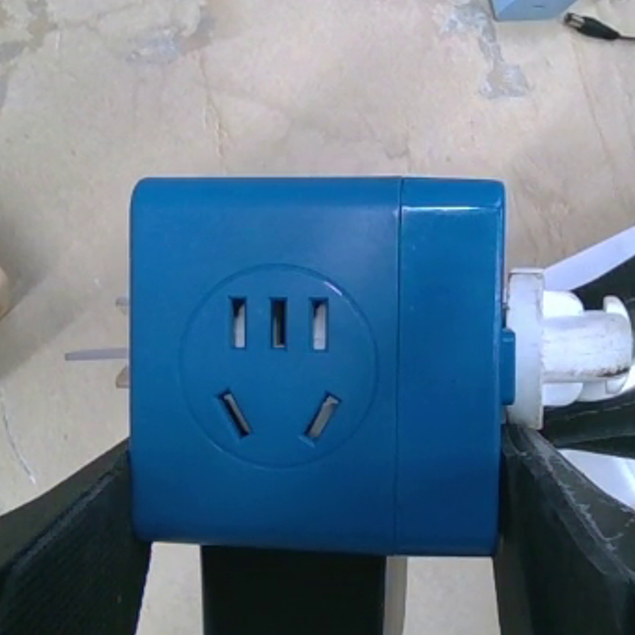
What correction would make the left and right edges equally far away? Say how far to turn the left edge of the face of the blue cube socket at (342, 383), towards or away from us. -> Turn it towards us by 8 deg.
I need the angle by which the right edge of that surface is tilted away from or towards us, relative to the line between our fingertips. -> Towards us by 6 deg.
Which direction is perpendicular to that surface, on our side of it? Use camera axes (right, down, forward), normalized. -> (-0.17, 0.04, -0.99)
